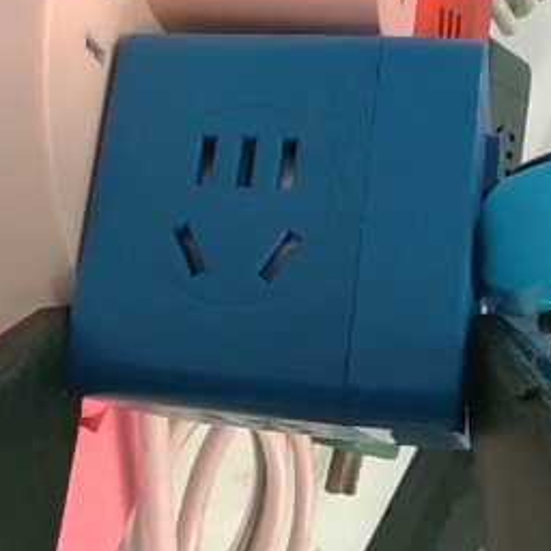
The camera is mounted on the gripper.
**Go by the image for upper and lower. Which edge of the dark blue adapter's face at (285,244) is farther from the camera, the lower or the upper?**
The upper edge

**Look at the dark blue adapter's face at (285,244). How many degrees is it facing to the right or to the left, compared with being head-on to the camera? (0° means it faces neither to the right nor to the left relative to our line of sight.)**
9° to the left

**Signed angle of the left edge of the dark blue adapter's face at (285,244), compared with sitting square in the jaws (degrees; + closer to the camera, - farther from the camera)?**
-8

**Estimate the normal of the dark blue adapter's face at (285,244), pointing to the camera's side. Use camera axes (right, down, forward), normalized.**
x=-0.17, y=-0.14, z=-0.98

